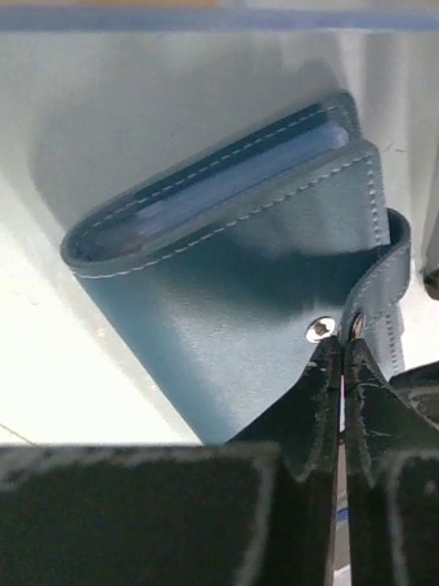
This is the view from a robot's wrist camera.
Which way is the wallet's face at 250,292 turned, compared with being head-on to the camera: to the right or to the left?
right
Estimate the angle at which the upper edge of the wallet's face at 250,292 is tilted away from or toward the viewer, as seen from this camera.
toward by 36 deg
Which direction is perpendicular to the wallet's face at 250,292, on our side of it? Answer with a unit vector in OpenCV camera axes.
(0.28, 0.56, -0.78)
